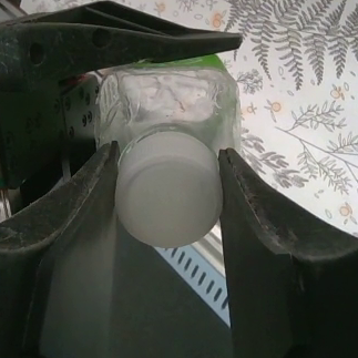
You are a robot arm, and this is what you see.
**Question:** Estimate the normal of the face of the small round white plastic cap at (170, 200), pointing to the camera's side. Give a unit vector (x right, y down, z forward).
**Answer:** x=0.05, y=0.30, z=-0.95

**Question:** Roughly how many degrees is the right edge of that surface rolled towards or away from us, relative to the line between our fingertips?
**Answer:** away by 3°

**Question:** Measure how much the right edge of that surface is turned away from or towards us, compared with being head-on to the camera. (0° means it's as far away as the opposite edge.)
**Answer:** away by 2°

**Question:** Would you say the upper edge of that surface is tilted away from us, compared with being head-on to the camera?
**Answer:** no

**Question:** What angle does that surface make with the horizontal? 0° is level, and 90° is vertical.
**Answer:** 43°

